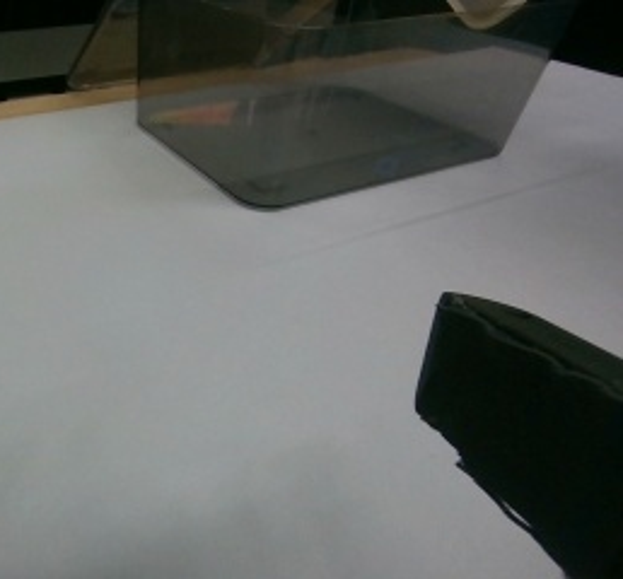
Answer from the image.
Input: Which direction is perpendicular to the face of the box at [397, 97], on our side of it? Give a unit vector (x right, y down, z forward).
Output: x=0.63, y=0.57, z=-0.52
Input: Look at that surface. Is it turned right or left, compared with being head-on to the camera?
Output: right
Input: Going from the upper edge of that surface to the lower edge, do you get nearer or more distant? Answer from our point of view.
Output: more distant
